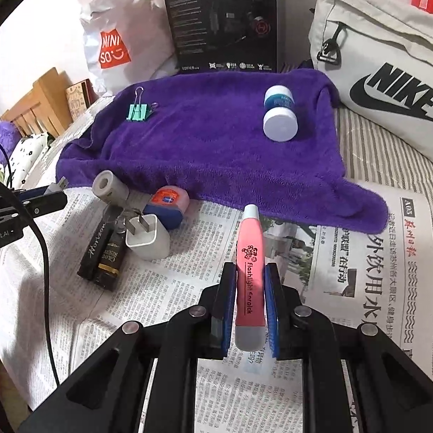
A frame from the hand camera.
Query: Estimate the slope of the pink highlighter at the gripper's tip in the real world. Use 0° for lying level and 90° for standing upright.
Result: 1 deg.
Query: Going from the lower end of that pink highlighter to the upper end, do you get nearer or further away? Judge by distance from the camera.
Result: Further away.
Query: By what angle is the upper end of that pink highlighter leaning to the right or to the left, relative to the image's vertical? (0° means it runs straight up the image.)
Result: 0 deg.
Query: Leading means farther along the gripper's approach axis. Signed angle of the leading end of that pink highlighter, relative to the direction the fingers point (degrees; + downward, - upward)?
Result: -40
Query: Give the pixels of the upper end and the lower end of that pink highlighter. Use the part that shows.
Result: <250, 204> and <250, 351>
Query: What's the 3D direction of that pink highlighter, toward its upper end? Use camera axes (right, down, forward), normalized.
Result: (0.09, -0.83, 0.55)
